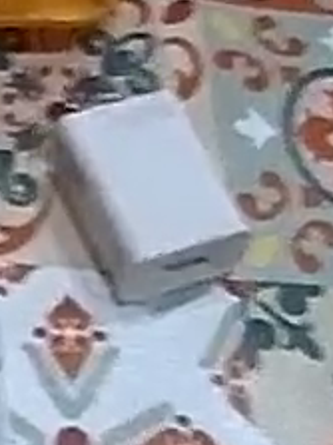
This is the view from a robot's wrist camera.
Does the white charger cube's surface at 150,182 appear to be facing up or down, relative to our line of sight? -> Up
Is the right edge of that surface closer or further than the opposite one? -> Further
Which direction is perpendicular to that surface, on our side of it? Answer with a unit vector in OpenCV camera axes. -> x=0.22, y=-0.52, z=-0.82
